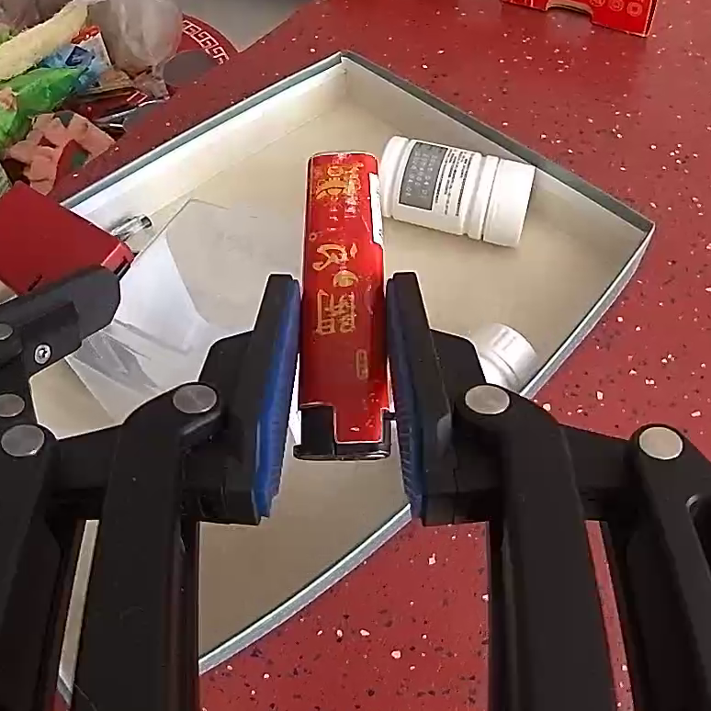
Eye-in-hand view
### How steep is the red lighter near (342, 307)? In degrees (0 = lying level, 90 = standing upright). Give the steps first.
Ends: upper (339, 153); lower (346, 459)
Axis, lower to upper (right, down, forward): x=-0.03, y=-0.94, z=0.35
Up: x=-0.05, y=-0.45, z=-0.89
Result: 6 degrees

